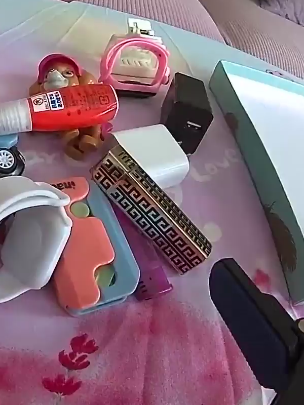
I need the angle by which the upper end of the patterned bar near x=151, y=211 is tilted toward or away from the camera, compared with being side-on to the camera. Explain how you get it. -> Ends: upper x=103, y=157; lower x=199, y=265
Axis, lower to upper (right, down, forward): x=-0.67, y=-0.74, z=-0.05
Result: Toward by 4°.
